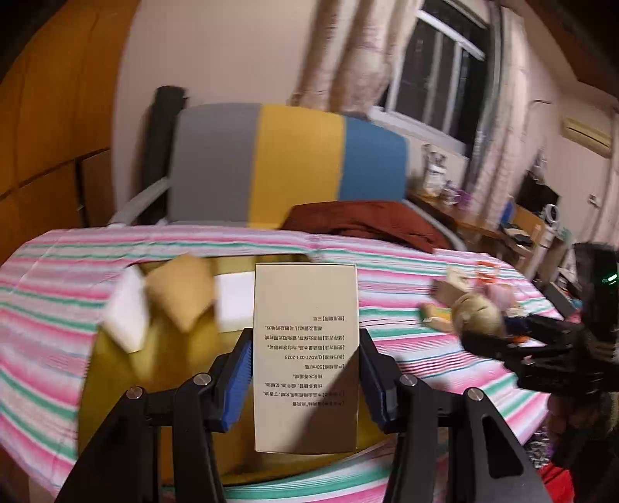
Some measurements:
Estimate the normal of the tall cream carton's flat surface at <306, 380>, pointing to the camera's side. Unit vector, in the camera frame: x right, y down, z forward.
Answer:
[0.02, -0.42, -0.91]
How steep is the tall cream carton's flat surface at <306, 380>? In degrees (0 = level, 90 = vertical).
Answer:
37°
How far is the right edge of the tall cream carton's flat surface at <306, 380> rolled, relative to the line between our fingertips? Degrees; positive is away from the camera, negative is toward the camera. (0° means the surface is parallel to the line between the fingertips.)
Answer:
-1
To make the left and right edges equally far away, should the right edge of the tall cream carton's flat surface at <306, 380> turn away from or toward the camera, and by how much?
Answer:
0°
